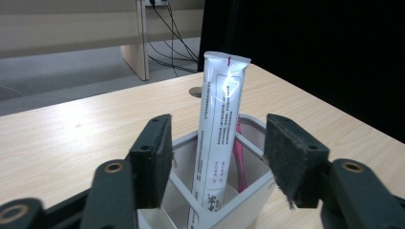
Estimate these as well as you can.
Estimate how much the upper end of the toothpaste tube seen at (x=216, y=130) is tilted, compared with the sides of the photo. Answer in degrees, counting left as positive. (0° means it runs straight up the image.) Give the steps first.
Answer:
Ends: upper (x=225, y=53); lower (x=206, y=211)
Result: -7
